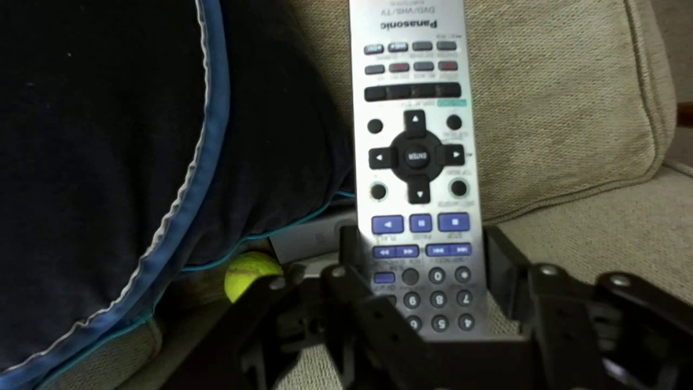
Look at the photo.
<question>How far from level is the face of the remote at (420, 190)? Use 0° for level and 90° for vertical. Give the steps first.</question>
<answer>Normal (right, down, forward): [-0.06, -0.12, -0.99]
Up: [-0.17, 0.25, -0.95]
Result: 22°.</answer>
